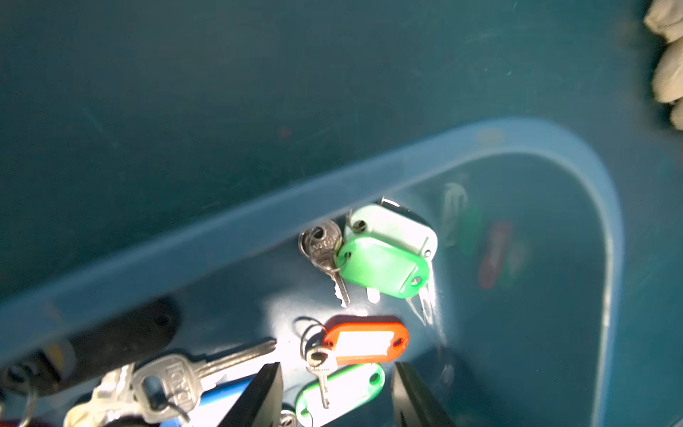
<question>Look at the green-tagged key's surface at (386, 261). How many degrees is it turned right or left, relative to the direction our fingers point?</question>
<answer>right by 16°</answer>
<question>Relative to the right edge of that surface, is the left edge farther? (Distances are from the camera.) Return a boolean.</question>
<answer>false</answer>
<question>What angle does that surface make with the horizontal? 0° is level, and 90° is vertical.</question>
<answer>3°</answer>
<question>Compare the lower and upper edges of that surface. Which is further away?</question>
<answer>the lower edge</answer>
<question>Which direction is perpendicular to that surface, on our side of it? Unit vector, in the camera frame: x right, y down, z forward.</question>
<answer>[0.29, 0.23, -0.93]</answer>
